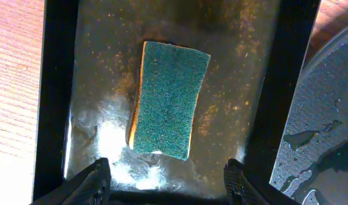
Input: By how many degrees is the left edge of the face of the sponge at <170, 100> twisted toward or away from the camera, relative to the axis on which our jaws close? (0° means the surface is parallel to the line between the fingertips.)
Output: Toward the camera by 5°.
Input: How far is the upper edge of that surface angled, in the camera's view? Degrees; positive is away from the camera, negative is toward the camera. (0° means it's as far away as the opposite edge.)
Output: -10
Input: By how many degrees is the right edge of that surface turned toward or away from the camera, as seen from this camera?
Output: Away from the camera by 5°.
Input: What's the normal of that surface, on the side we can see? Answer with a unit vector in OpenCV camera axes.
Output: (0.11, 0.18, -0.98)
